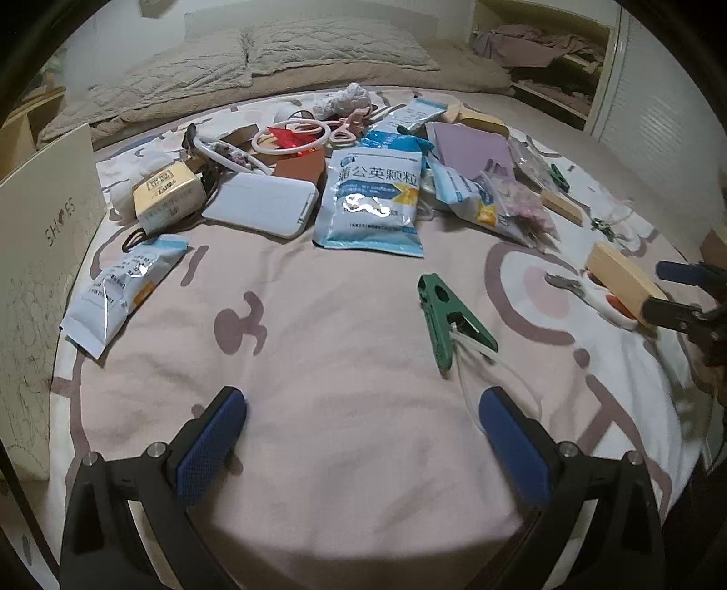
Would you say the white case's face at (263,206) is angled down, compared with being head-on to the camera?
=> no
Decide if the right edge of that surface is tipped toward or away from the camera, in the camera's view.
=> toward the camera
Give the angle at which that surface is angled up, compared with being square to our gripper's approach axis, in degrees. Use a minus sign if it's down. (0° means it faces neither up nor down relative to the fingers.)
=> 22
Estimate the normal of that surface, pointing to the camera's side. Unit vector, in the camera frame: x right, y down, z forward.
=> x=-0.10, y=-0.17, z=-0.98
